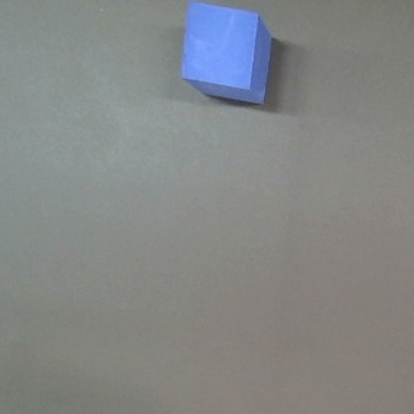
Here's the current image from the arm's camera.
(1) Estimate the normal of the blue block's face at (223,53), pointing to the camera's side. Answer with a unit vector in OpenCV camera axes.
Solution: (-0.26, 0.02, -0.97)
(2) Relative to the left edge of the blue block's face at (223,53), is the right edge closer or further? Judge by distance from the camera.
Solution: closer
